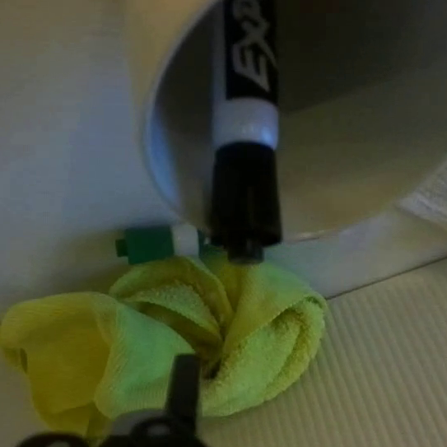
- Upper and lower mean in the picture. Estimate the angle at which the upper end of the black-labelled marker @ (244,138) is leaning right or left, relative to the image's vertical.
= 1° right.
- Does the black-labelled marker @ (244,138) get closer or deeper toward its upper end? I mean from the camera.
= Deeper.
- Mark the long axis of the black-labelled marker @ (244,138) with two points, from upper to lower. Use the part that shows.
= (245,0) and (243,262)
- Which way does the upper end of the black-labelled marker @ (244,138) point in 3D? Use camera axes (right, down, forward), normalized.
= [0.01, -0.95, 0.30]
